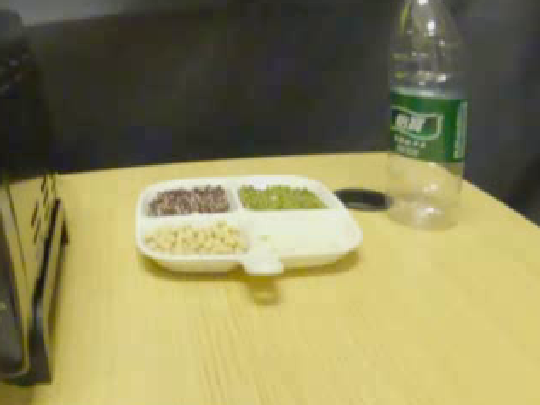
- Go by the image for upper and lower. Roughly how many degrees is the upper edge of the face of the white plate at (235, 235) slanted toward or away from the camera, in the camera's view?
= Away from the camera by 61°
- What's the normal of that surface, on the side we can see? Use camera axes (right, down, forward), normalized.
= [0.04, -0.91, -0.42]
